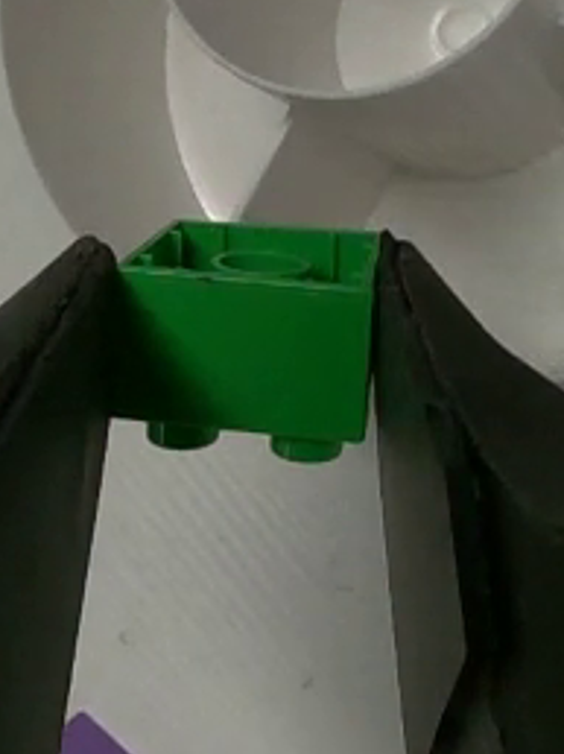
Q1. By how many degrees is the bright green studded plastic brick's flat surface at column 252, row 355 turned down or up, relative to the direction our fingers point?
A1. Up by 41 deg.

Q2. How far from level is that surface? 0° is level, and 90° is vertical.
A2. 23 deg.

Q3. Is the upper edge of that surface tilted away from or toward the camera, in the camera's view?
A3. Toward the camera.

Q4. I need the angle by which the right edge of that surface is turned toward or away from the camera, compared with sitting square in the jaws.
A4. Toward the camera by 4 deg.

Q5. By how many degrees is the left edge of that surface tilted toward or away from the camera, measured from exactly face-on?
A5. Away from the camera by 6 deg.

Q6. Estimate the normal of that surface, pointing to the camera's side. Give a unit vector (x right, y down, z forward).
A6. x=-0.08, y=0.36, z=-0.93

